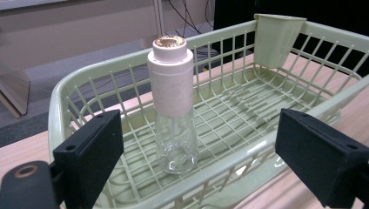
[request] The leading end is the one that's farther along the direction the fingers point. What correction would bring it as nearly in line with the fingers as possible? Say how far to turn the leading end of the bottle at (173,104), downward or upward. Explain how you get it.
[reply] Ends: lower (180,173); upper (167,35)
Axis, upper to lower (right, down, forward): (0.04, 0.82, 0.57)
Fingers: (0.00, -0.30, 0.95)
Result: Turn it up by 73°.
